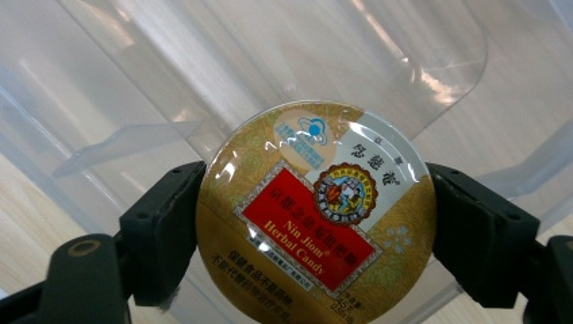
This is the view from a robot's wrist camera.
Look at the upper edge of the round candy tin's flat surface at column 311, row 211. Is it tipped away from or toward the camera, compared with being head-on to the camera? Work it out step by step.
Normal (right, down, forward): (0.04, 0.12, -0.99)
Result: toward
